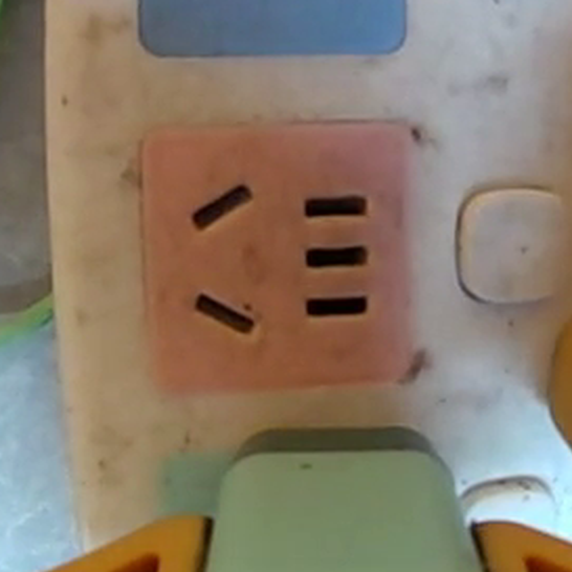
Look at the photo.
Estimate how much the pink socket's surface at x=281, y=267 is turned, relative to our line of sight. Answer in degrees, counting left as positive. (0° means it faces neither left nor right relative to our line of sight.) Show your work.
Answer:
Normal (right, down, forward): (0.14, 0.20, -0.97)
Result: -8
